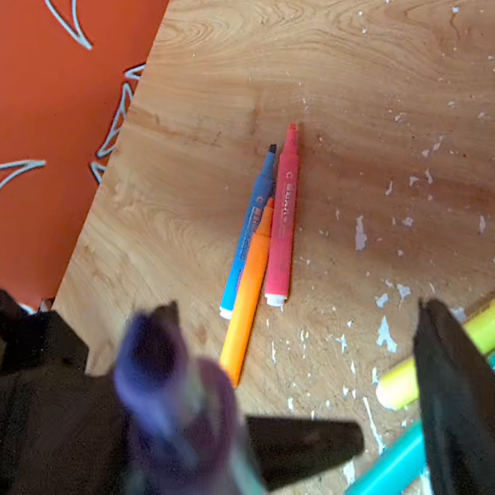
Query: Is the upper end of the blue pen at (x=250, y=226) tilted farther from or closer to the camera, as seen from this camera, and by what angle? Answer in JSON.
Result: {"direction": "closer", "degrees": 2}
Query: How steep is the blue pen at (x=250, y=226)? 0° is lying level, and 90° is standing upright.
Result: 3°
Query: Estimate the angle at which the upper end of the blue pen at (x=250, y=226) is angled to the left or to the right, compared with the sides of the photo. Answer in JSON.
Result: {"direction": "right", "degrees": 18}
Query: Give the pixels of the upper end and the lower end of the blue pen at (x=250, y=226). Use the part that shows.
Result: (x=276, y=145) and (x=221, y=316)
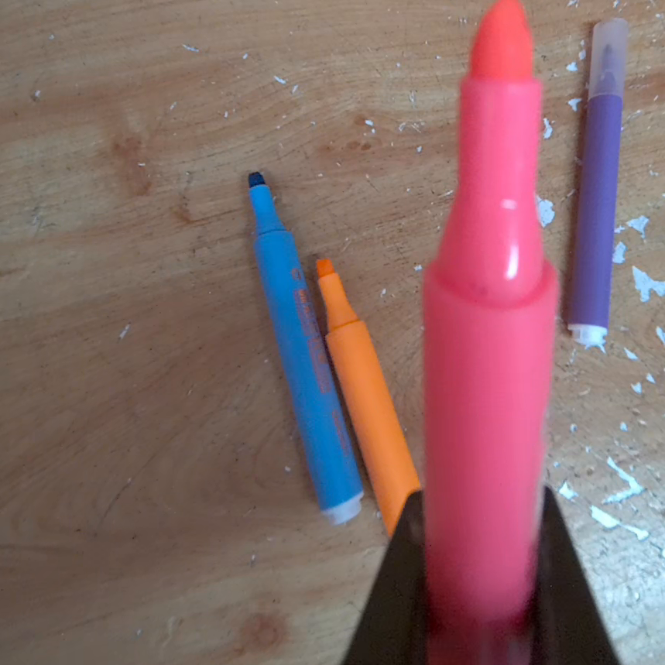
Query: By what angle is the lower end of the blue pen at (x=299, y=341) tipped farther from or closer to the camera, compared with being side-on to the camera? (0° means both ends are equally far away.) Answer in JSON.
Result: {"direction": "closer", "degrees": 7}
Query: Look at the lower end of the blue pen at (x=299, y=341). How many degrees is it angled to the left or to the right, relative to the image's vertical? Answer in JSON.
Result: {"direction": "right", "degrees": 14}
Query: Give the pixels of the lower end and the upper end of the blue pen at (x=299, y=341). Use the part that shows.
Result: (x=344, y=522) and (x=257, y=172)
